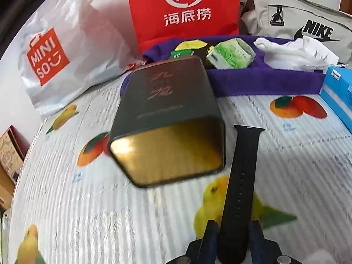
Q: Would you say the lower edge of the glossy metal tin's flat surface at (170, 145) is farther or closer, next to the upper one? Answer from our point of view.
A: farther
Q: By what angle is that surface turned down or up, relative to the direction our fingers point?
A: down by 43°
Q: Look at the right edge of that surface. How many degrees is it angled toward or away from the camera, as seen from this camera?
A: away by 4°
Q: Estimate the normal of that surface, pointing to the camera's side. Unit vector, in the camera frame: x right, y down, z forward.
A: [0.05, 0.66, -0.75]
